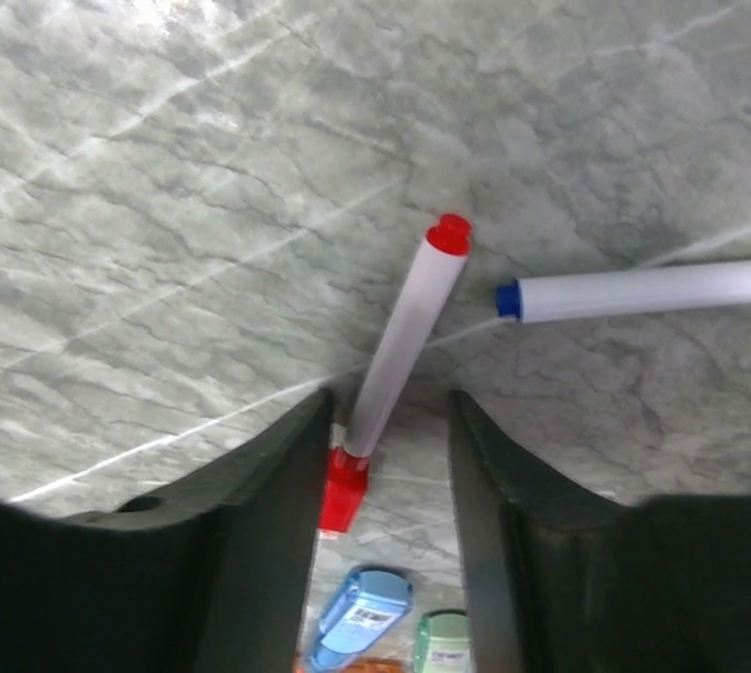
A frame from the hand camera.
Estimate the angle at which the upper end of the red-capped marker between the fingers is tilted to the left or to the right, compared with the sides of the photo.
23° to the right

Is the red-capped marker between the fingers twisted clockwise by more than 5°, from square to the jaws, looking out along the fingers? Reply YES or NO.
YES

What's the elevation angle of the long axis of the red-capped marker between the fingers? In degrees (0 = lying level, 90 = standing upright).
3°

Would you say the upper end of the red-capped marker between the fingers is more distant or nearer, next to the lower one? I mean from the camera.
nearer

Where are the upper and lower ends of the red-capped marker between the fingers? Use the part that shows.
<457, 215> and <321, 530>

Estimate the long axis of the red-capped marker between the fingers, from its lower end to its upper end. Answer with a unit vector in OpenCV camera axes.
(0.30, -0.76, -0.58)

